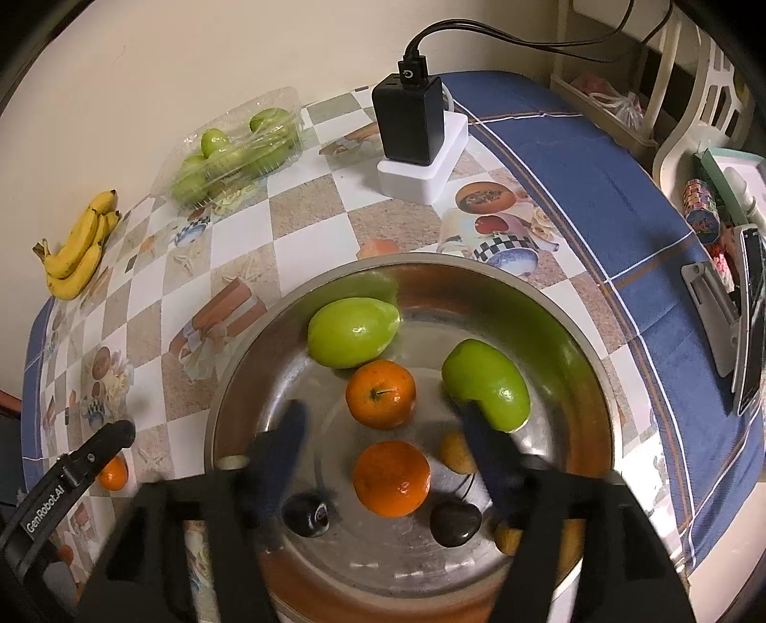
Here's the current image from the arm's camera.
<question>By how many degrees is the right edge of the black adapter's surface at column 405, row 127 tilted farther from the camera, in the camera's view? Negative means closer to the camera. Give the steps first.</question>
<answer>Normal (right, down, forward): x=-0.35, y=0.88, z=-0.32
Result: -21</answer>
